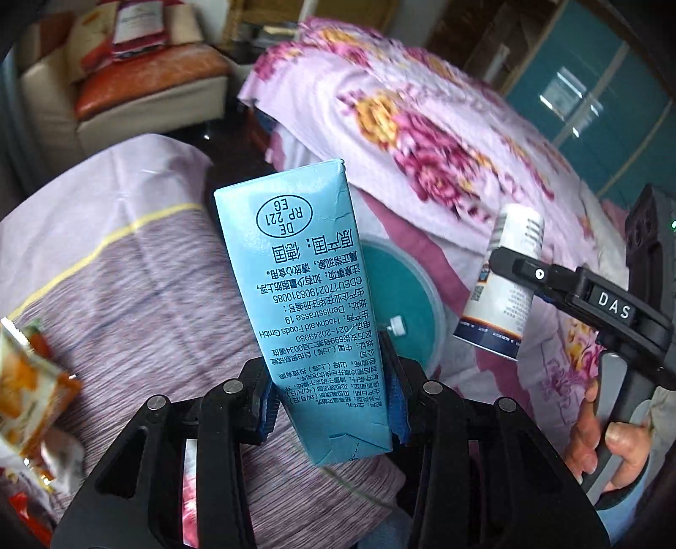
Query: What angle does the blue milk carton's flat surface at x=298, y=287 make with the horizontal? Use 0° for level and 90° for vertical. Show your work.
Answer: Normal (right, down, forward): (0.12, 0.28, -0.95)
Up: (0.30, -0.46, -0.84)
Result: 45 deg
